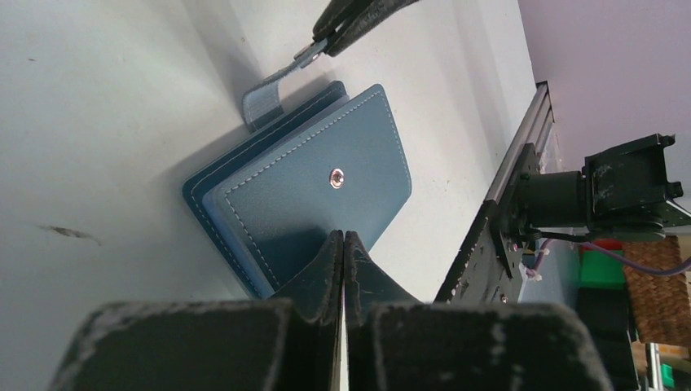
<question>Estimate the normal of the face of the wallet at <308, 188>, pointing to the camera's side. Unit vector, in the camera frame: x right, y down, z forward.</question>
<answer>(0.75, 0.02, -0.66)</answer>
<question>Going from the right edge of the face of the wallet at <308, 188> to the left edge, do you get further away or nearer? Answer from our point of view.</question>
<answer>Nearer.</answer>
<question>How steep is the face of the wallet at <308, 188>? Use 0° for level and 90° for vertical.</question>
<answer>6°.</answer>
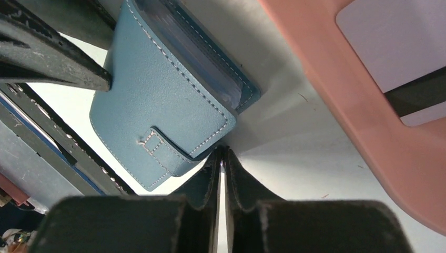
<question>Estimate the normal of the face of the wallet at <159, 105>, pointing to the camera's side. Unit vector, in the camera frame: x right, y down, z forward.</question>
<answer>(-0.44, 0.44, -0.78)</answer>
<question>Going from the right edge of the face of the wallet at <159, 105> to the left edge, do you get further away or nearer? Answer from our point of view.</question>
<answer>Further away.</answer>
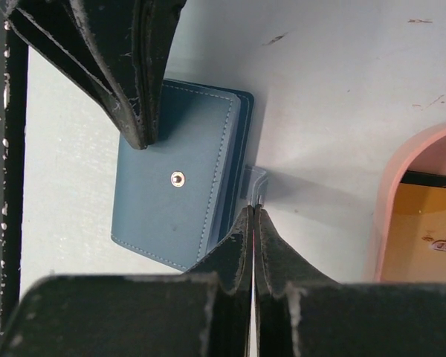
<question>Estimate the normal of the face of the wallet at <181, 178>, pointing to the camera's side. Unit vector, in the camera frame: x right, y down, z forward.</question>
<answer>(-0.38, 0.13, -0.92)</answer>
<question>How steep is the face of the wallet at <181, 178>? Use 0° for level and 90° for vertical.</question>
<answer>4°.</answer>
